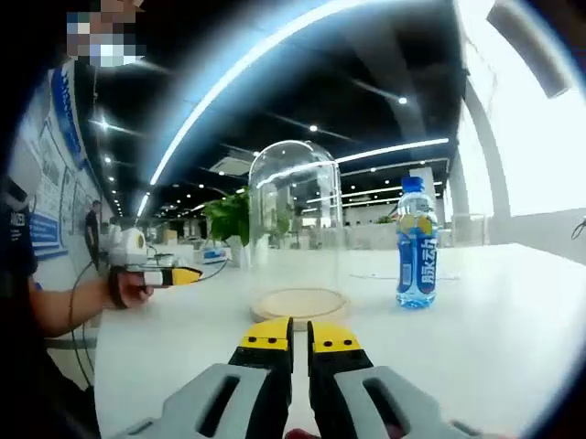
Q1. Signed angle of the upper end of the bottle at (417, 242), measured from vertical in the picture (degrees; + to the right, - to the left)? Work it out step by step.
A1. Ends: upper (411, 176); lower (413, 308)
Result: -1

